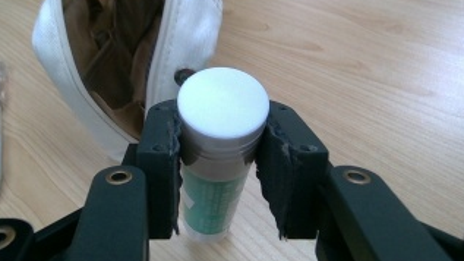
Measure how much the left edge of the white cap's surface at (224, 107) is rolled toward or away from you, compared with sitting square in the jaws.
1 degree toward me

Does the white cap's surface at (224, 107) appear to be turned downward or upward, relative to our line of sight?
upward

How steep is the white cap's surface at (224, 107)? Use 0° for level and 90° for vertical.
8 degrees

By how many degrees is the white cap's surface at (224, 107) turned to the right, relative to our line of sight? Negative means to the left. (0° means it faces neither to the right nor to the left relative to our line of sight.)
8

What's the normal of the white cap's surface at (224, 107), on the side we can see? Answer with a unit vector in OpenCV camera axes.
[0.13, -0.53, -0.84]

